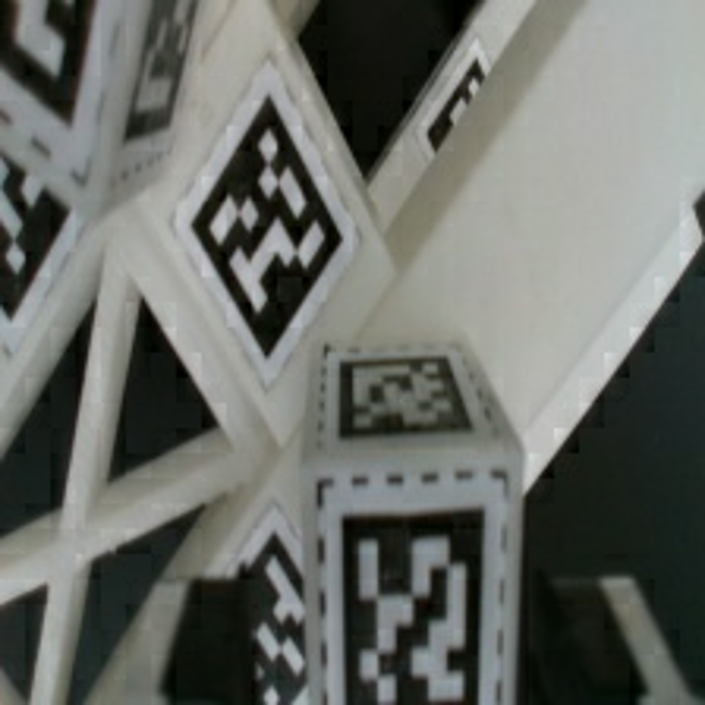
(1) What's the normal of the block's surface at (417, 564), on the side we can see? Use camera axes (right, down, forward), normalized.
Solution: x=0.04, y=0.28, z=-0.96
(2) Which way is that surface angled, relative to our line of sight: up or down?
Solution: down
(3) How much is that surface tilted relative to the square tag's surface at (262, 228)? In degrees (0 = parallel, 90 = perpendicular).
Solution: 1°
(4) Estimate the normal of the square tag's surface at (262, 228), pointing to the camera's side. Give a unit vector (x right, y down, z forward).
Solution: x=0.06, y=0.29, z=-0.95
